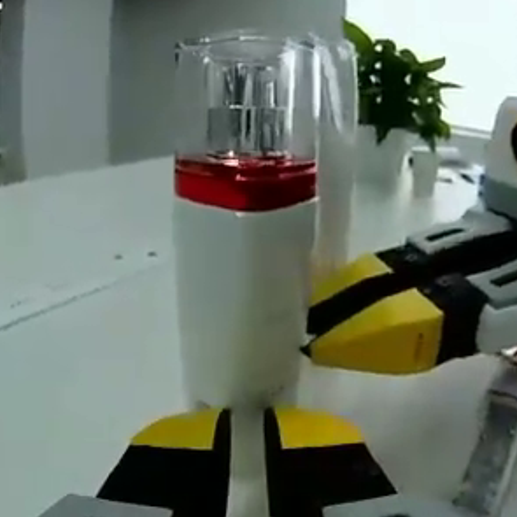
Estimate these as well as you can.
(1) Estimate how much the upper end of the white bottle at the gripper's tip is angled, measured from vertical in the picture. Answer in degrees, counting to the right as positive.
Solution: 1
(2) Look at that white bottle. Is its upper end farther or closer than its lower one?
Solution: Closer.
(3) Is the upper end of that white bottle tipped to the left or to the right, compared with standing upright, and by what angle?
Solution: To the left by 1°.
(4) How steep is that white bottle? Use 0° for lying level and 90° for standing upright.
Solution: 84°.
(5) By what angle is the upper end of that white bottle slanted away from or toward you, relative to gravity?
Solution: Away from me by 6°.
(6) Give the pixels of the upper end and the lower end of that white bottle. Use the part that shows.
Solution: (247, 34) and (242, 407)
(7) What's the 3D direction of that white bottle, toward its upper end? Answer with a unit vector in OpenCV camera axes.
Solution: (0.02, -0.96, -0.29)
